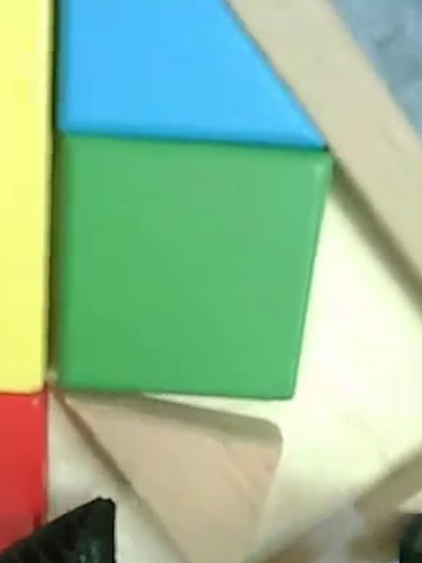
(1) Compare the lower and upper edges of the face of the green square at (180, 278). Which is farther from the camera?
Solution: The lower edge
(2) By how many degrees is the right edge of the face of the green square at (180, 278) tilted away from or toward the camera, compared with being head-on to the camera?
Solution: 0°
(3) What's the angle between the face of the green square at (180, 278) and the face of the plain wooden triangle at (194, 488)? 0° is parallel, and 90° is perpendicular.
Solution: 2°
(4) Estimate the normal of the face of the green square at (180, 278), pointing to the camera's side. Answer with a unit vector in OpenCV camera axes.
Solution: x=0.04, y=0.24, z=-0.97
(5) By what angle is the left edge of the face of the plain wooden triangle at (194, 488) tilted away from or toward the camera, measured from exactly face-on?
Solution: 3° toward the camera
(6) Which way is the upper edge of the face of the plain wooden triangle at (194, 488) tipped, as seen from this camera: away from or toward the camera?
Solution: Toward the camera
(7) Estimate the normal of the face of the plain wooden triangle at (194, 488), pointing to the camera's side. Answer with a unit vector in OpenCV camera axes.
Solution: x=0.07, y=0.27, z=-0.96
